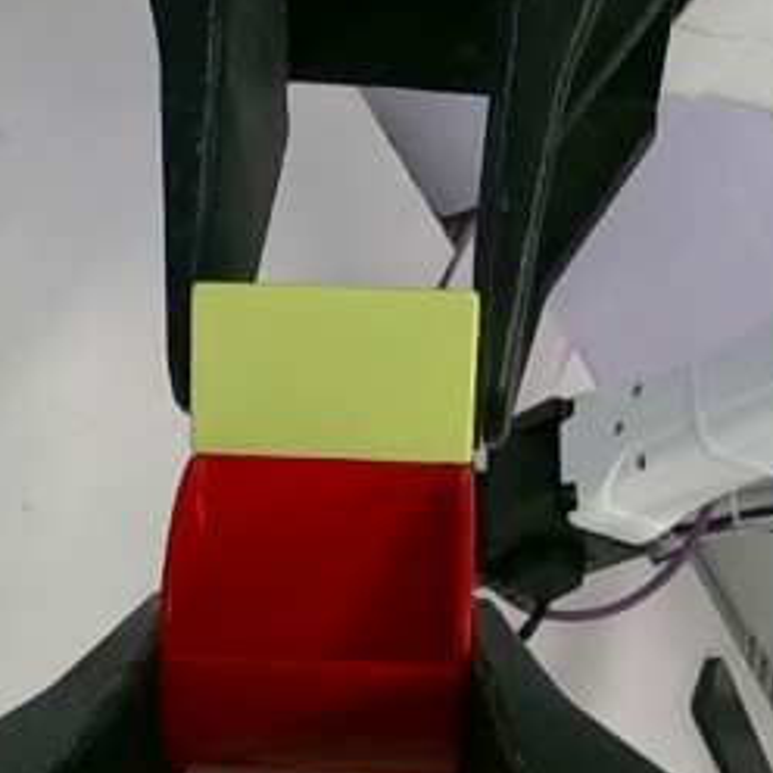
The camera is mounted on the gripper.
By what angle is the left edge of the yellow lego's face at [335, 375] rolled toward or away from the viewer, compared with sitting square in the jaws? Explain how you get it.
Normal (right, down, forward): [-0.04, 0.02, -1.00]
Line between the fingertips: [1.00, 0.01, 0.01]
Result: Away from the viewer by 3 deg

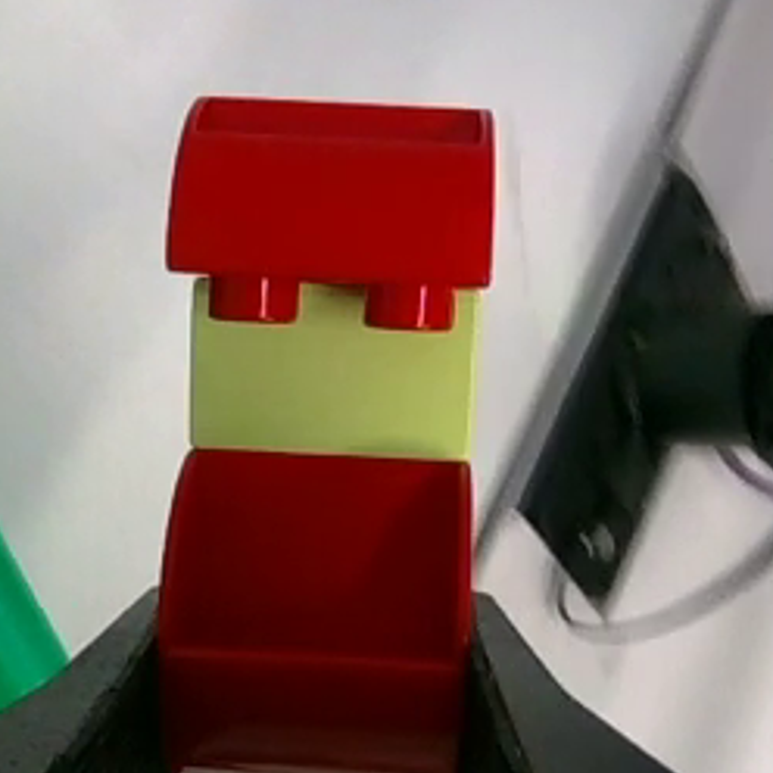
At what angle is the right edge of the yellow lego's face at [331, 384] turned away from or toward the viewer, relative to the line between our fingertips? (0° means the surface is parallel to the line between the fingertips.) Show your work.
Normal (right, down, forward): [0.07, 0.16, -0.98]
Line between the fingertips: [1.00, 0.01, 0.01]
Result: Away from the viewer by 4 deg

